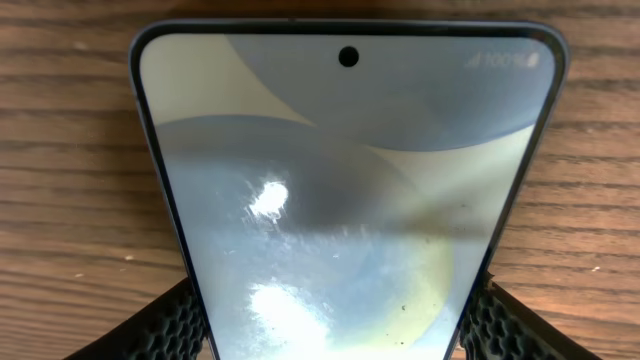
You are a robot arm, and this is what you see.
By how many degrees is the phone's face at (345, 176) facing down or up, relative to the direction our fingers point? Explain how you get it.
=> Normal (right, down, forward): [-0.02, 0.47, -0.88]
Fingers: [0.01, -0.44, 0.90]
Result: 2° down
